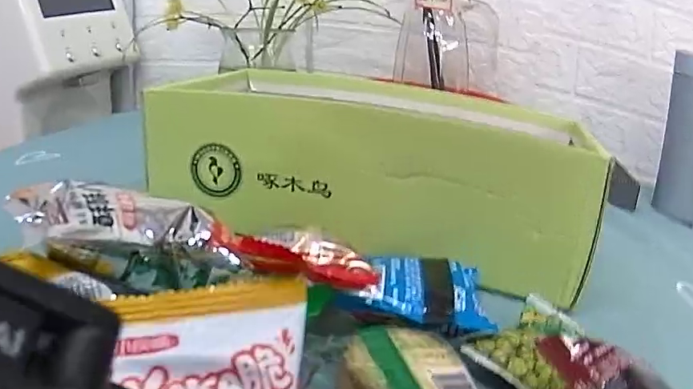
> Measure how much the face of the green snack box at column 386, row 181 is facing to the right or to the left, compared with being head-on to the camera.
Left by 12°.
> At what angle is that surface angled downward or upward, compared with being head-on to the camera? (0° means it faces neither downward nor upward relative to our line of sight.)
Down by 14°.
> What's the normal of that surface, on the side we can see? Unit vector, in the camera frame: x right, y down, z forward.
(-0.27, 0.25, -0.93)
